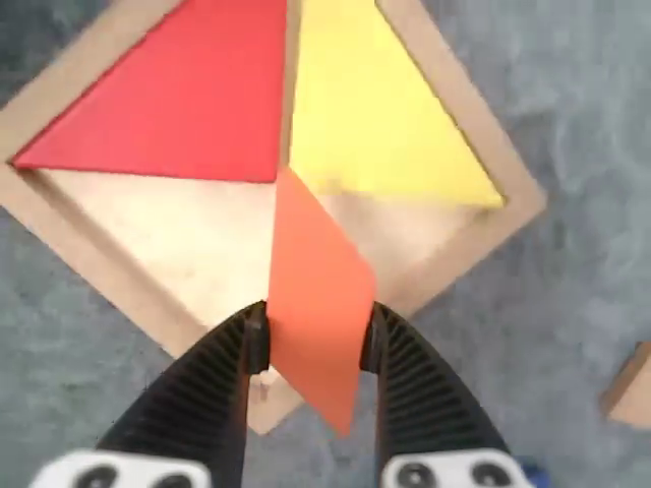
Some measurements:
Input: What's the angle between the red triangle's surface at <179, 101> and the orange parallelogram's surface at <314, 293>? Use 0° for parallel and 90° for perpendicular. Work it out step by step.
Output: Normal (right, down, forward): x=0.14, y=0.24, z=-0.96
Other normal: x=-0.01, y=0.31, z=-0.95
Result: 9 degrees
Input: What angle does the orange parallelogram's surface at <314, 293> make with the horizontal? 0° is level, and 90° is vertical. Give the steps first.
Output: Normal (right, down, forward): x=-0.01, y=0.31, z=-0.95
Up: x=0.16, y=0.27, z=-0.95
Result: 10 degrees
